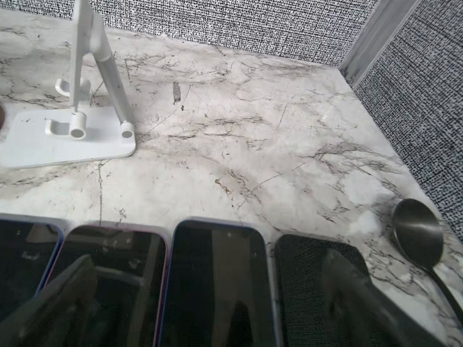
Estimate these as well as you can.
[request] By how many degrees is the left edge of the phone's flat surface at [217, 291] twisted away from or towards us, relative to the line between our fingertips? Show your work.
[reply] Normal (right, down, forward): x=0.26, y=-0.56, z=-0.79
Line between the fingertips: x=0.99, y=-0.01, z=0.14
Result: towards by 9 degrees
